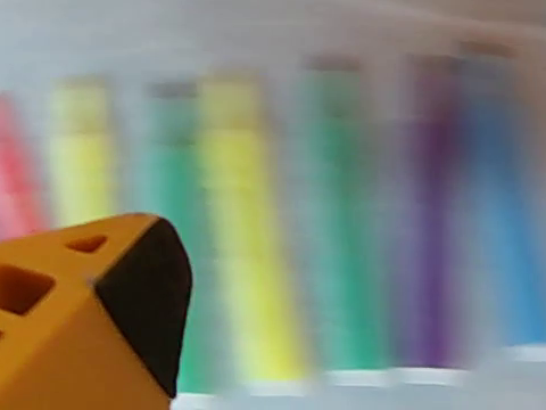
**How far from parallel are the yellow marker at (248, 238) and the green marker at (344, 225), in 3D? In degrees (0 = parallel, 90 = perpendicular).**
8°

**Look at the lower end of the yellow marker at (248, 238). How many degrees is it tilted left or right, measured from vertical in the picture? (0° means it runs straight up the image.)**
10° right

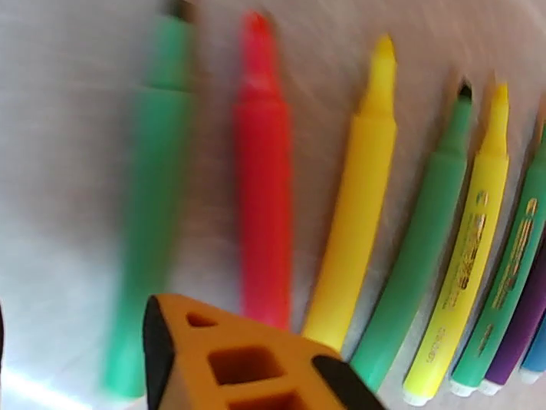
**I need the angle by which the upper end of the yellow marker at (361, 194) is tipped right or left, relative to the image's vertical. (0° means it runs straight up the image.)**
12° right

